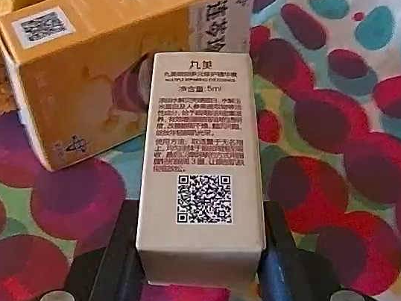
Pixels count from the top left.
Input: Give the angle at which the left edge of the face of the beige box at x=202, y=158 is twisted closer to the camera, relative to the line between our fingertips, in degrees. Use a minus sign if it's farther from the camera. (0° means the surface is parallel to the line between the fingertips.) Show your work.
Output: Normal (right, down, forward): x=-0.01, y=-0.54, z=-0.84
Line between the fingertips: x=1.00, y=0.00, z=0.00
Result: -1
